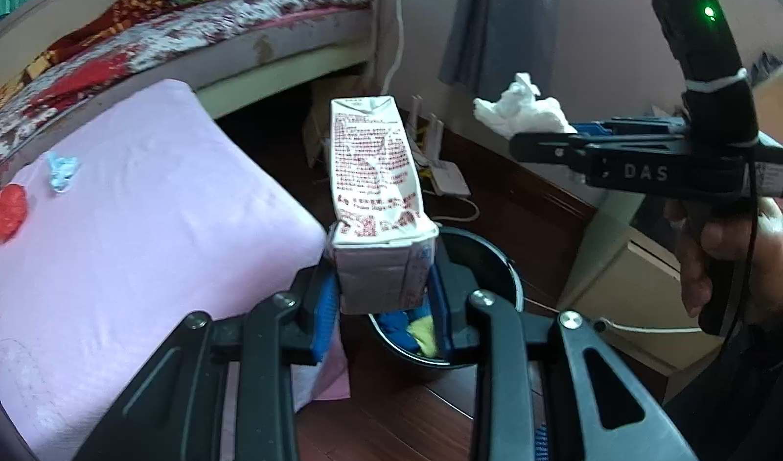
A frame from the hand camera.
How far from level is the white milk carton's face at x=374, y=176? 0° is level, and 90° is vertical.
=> 3°
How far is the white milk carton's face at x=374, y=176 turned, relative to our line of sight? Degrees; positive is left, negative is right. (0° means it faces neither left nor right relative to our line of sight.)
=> -2
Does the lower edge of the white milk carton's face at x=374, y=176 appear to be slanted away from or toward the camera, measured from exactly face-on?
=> toward
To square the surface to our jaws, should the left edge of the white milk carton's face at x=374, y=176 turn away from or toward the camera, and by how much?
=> turn it 2° away from the camera
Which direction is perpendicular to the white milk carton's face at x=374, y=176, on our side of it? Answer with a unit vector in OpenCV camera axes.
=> [0.06, -0.63, -0.77]
